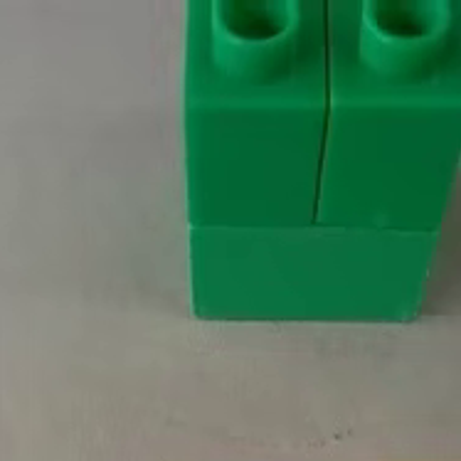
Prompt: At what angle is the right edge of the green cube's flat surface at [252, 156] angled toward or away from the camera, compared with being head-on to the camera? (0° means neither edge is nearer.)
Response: 1 deg away.

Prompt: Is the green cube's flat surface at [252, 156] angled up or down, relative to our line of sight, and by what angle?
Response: 42 deg down.

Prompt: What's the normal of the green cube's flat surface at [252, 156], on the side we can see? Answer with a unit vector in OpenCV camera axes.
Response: (0.01, 0.72, -0.69)

